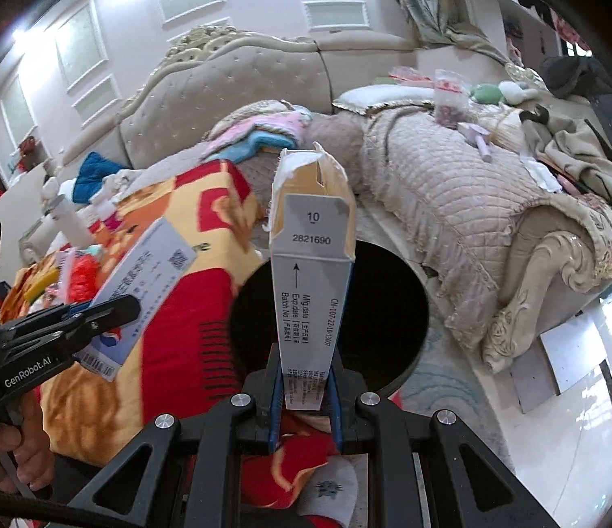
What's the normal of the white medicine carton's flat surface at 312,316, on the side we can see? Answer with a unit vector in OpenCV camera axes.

[-0.03, 0.55, -0.84]

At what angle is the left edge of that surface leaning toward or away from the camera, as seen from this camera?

1° away from the camera

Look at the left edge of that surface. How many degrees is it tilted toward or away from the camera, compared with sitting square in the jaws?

3° away from the camera

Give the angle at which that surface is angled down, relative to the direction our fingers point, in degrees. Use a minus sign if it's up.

24

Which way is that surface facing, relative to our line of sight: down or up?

down

